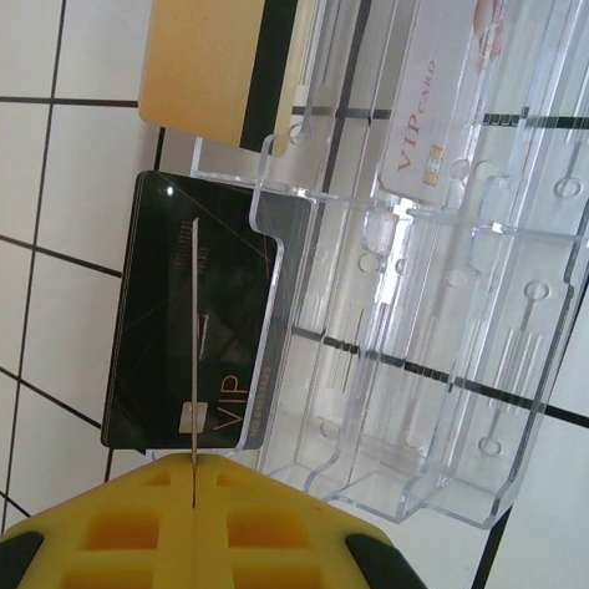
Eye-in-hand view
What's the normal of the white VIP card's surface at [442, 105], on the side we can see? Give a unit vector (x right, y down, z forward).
[-0.41, 0.04, -0.91]
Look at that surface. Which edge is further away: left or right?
The left edge
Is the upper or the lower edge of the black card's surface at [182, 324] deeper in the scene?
The lower edge
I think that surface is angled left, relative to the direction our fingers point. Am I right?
No
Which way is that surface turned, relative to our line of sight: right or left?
Right
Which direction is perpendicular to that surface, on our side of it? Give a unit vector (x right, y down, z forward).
[0.40, 0.20, -0.90]
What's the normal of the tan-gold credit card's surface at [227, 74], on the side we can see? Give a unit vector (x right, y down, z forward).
[0.72, 0.24, -0.65]
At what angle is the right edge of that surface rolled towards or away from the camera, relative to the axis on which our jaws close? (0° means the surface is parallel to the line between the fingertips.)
35 degrees away from the camera
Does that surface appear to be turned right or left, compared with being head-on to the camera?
Right
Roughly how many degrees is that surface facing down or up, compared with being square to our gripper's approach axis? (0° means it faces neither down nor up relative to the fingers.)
9 degrees up
